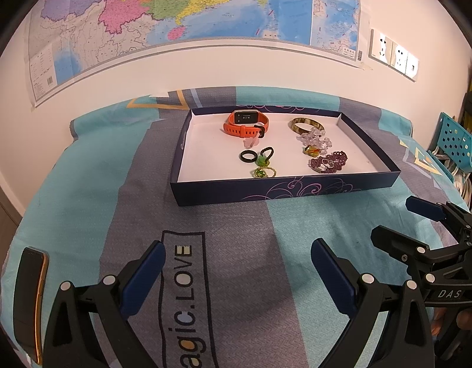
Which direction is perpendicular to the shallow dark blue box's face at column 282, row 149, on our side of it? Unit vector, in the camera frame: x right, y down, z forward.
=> (0.01, -0.70, -0.72)
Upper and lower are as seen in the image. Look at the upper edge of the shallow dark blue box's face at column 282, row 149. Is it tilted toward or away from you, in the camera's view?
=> Away.
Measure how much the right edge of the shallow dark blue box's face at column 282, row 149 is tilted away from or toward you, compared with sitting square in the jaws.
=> 0 deg.
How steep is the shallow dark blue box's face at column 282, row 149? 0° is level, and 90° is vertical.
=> 1 deg.
